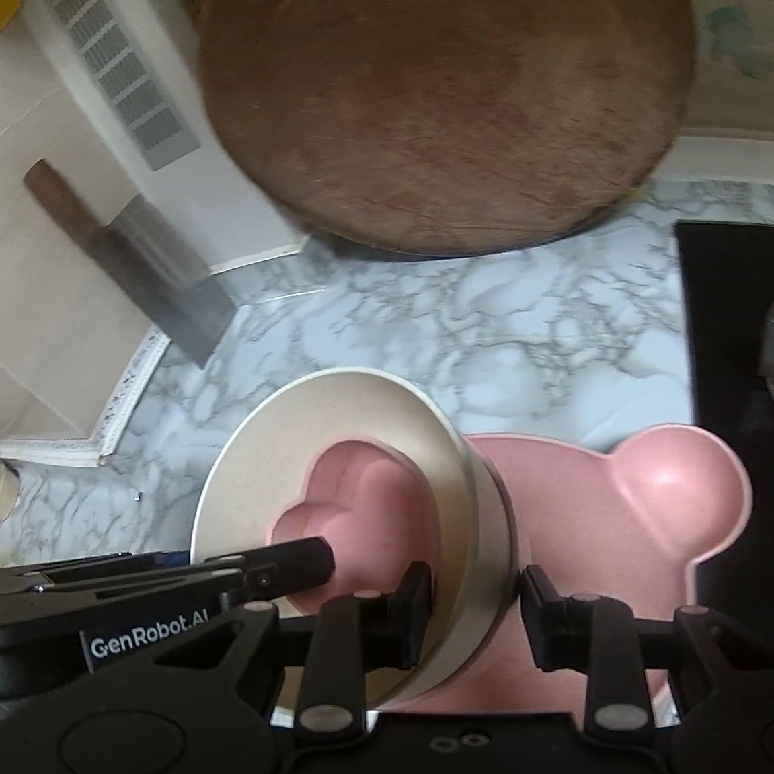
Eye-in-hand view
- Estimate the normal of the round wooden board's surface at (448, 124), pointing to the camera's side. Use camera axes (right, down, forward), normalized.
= x=-0.15, y=0.82, z=-0.55
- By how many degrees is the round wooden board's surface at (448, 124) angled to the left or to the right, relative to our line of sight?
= 7 degrees left
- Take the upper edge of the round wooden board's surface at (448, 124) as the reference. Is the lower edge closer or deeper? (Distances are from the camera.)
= Deeper
